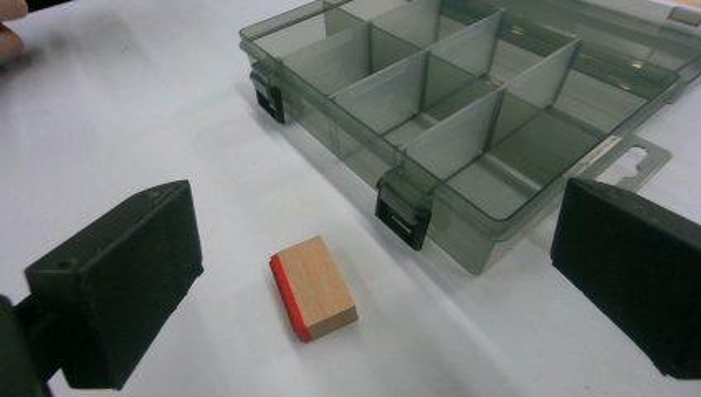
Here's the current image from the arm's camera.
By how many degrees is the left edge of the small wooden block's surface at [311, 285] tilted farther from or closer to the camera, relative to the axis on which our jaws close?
4° farther from the camera.
